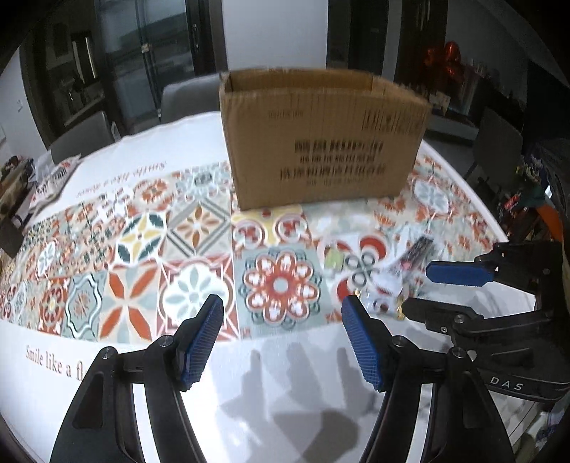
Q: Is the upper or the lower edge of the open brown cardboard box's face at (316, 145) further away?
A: lower
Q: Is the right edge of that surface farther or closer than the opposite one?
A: farther
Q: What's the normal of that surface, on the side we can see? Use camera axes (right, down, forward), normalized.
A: [0.15, 0.79, -0.60]
